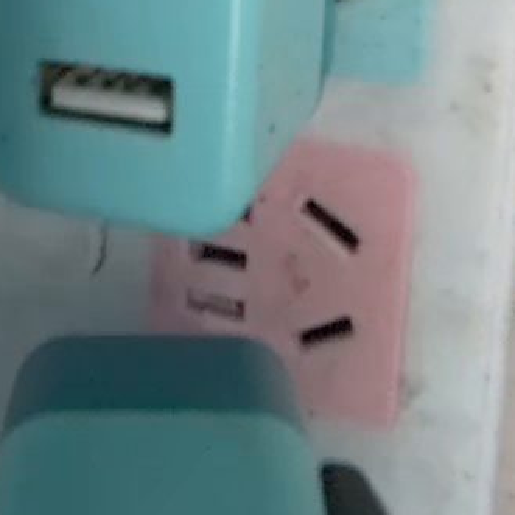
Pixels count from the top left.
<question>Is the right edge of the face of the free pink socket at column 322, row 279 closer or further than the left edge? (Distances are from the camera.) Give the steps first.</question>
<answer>Normal (right, down, forward): (-0.27, 0.40, -0.88)
Result: Closer.</answer>
